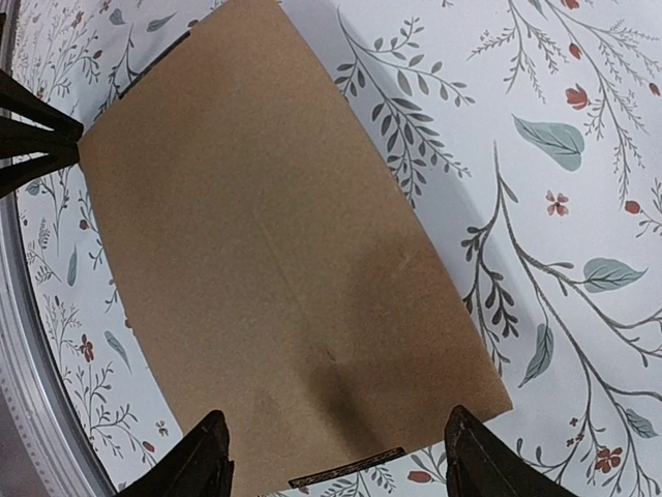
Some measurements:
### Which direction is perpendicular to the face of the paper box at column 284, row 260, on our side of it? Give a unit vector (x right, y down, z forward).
[-0.28, 0.00, -0.96]

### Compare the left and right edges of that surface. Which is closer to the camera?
The right edge

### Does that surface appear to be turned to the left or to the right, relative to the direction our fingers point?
Left

